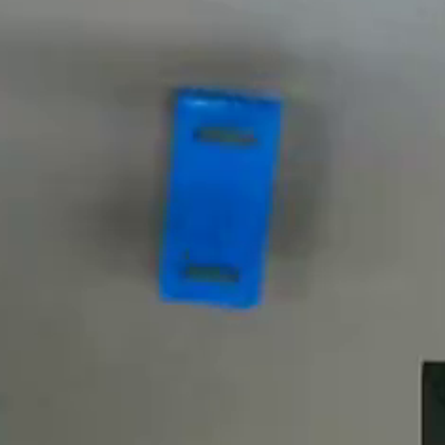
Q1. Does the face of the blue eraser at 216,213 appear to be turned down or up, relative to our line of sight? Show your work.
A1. Normal (right, down, forward): [-0.05, 0.29, -0.95]
Result: Down.

